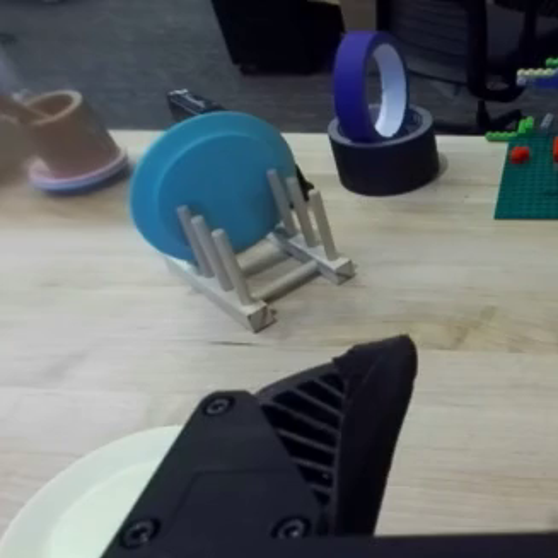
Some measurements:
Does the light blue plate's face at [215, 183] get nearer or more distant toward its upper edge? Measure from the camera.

Nearer.

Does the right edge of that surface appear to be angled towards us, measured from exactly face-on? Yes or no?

No.

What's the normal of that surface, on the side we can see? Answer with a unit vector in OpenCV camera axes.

(0.50, 0.52, -0.69)

